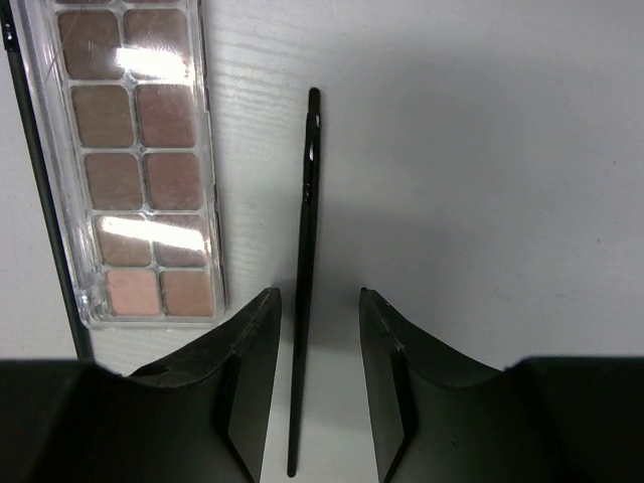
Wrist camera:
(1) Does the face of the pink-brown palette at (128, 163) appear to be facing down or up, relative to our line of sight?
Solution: down
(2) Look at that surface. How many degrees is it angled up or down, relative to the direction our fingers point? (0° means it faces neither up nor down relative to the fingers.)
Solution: up by 29°
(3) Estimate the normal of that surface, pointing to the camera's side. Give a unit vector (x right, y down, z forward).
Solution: x=-0.05, y=0.34, z=-0.94
